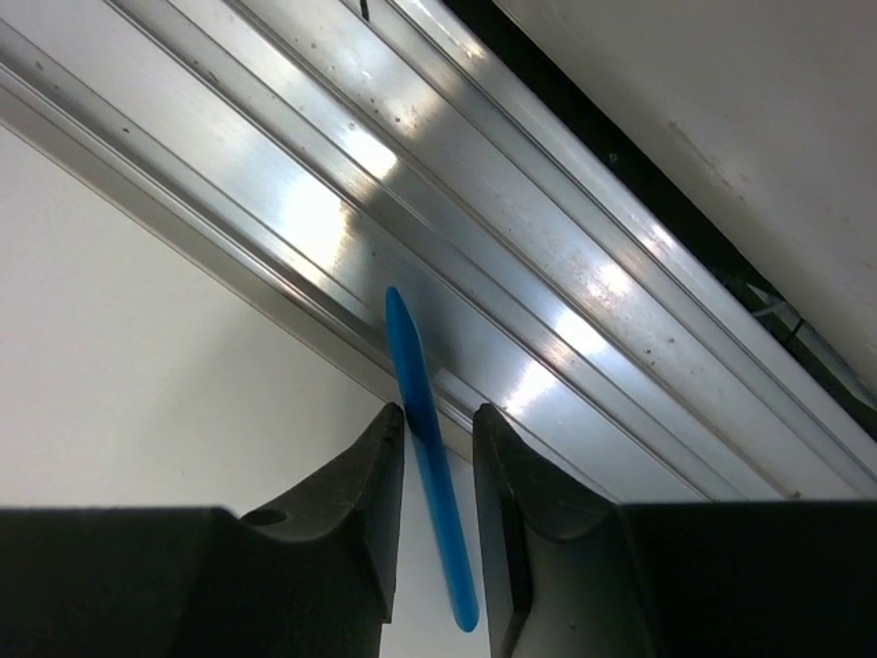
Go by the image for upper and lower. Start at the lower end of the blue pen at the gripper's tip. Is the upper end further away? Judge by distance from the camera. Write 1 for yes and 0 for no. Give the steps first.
Ends: upper (392, 286); lower (470, 630)
Axis, lower to upper (right, down, forward): [-0.21, -0.96, -0.17]
Result: 0
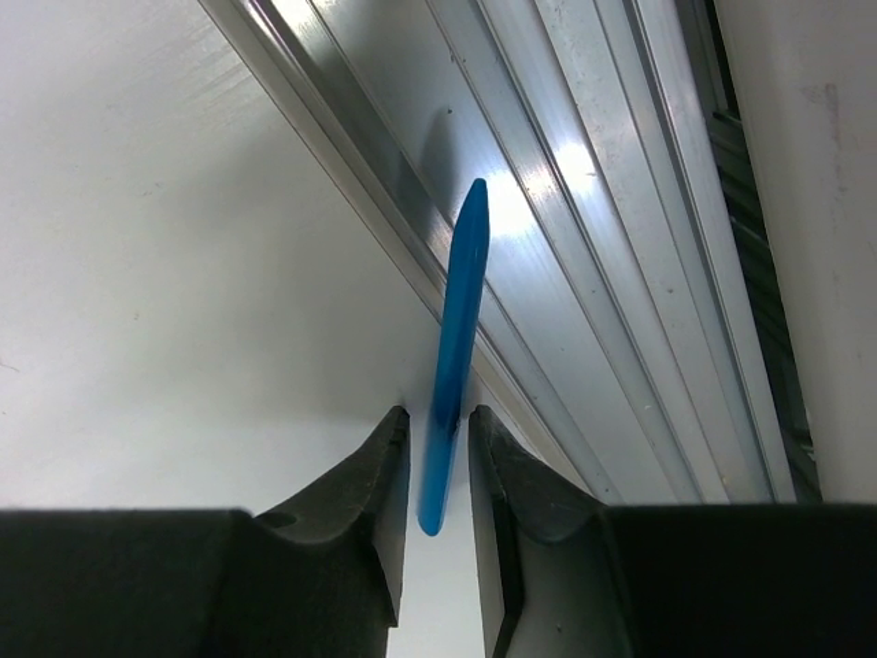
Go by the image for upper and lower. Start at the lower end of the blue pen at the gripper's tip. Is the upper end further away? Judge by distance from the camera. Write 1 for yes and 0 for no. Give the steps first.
Ends: upper (478, 178); lower (429, 535)
Axis, lower to upper (right, down, forward): [0.10, -0.87, -0.48]
Result: 0
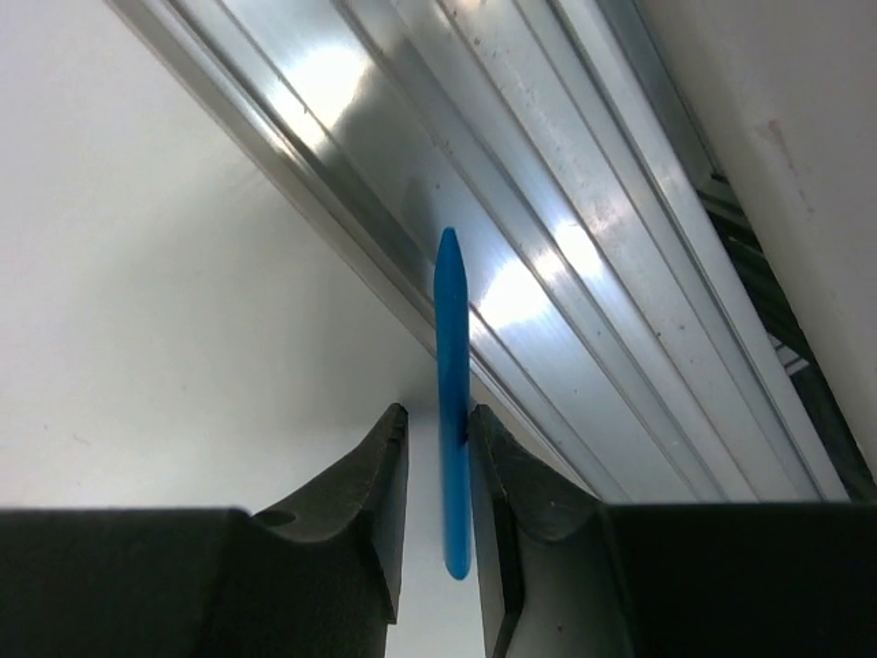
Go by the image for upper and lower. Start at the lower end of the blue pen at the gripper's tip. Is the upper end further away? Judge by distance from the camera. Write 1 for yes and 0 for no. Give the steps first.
Ends: upper (450, 228); lower (457, 579)
Axis, lower to upper (right, down, forward): [-0.03, -0.94, -0.35]
Result: 0
